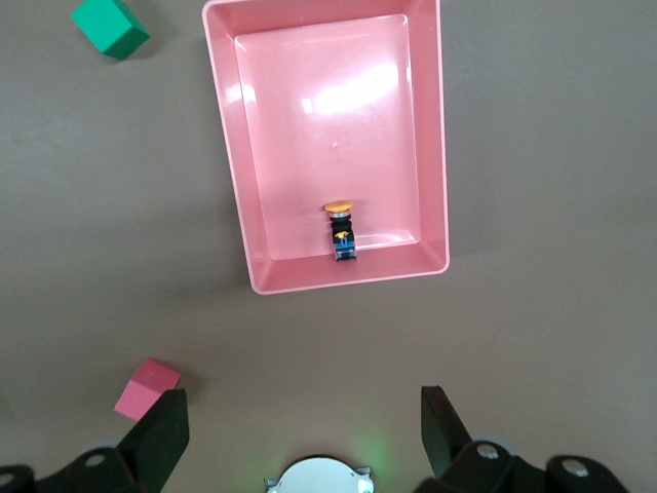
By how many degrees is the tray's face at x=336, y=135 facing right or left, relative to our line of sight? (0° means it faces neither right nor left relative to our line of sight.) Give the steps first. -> Normal (right, down, forward): x=0.01, y=0.30, z=-0.96
Result: 2° right
